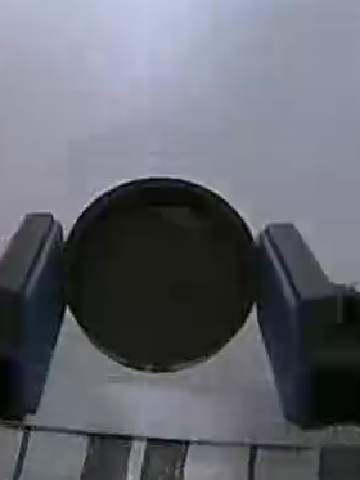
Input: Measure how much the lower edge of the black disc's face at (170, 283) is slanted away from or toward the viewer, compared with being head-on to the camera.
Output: 7° toward
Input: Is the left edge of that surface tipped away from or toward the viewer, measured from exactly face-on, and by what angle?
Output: 5° away
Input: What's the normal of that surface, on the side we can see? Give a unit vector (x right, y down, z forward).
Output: (-0.08, -0.16, -0.98)
